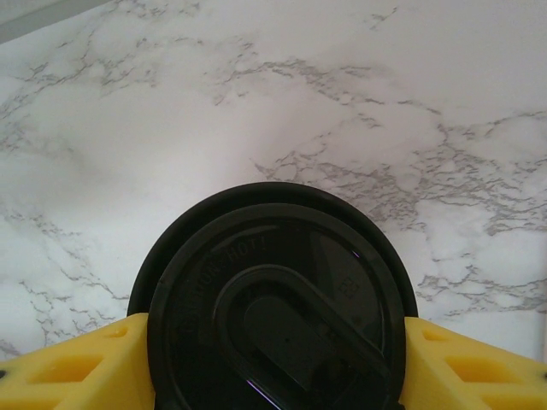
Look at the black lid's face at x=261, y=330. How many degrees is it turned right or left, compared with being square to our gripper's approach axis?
Right by 4°.

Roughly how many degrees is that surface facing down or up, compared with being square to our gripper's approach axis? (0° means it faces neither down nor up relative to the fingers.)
Up by 37°.

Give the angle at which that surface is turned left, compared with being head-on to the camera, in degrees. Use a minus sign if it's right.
-1

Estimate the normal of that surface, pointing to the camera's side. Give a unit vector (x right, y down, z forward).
[0.05, -0.22, -0.98]

